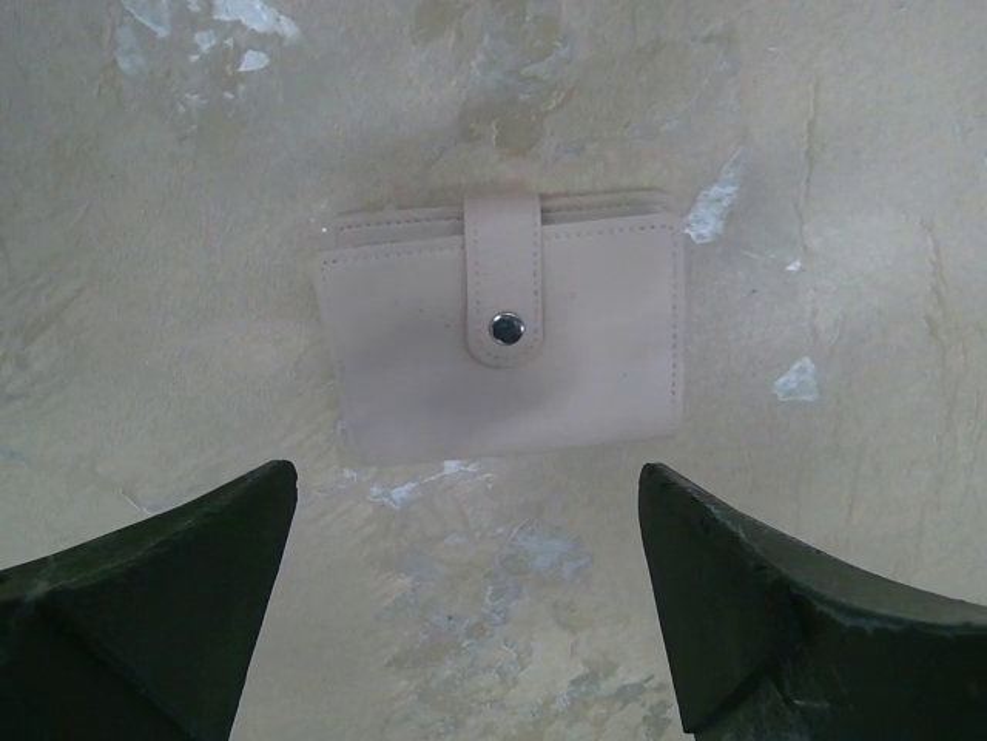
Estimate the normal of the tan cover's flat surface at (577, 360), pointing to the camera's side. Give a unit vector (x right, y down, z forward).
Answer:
(0.04, 0.37, -0.93)
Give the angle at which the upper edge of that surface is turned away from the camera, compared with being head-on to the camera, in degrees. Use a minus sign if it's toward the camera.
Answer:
-21
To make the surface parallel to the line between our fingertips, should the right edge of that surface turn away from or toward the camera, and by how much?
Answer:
Turn it toward the camera by 2°.
